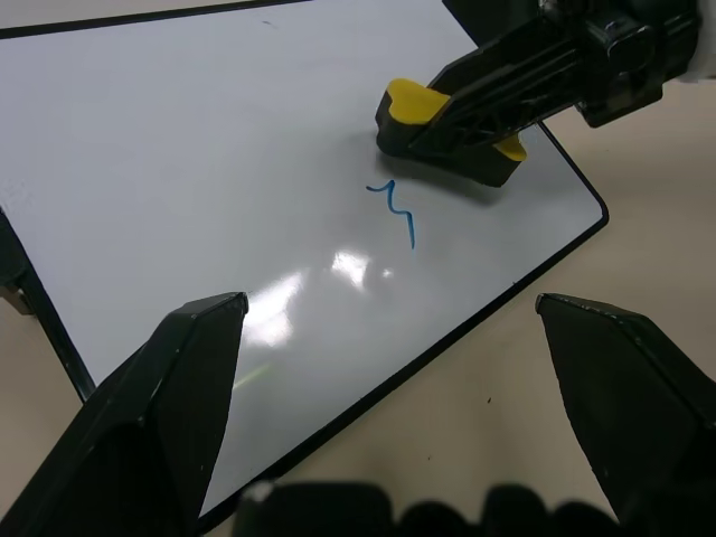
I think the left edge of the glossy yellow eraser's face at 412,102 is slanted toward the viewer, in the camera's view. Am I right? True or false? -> true
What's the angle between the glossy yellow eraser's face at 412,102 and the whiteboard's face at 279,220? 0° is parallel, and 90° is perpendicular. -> 14 degrees
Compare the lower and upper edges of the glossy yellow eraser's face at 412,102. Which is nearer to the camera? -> the lower edge
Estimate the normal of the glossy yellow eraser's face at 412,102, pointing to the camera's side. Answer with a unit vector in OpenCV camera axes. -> x=0.12, y=-0.48, z=-0.87
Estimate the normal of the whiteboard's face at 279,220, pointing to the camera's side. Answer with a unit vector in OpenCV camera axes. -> x=0.34, y=-0.41, z=-0.85
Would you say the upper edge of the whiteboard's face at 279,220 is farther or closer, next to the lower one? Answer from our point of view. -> farther
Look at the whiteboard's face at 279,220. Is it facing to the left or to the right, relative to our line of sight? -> to the right
